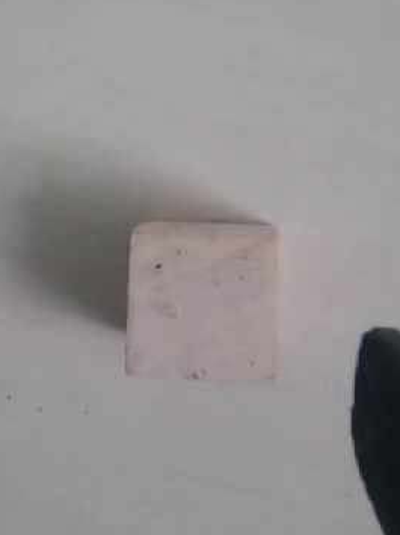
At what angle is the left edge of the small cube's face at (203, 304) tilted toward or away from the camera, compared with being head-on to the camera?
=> Away from the camera by 5°
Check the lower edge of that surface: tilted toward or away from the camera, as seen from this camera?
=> Away from the camera
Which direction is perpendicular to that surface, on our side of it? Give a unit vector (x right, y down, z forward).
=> (-0.08, 0.11, -0.99)
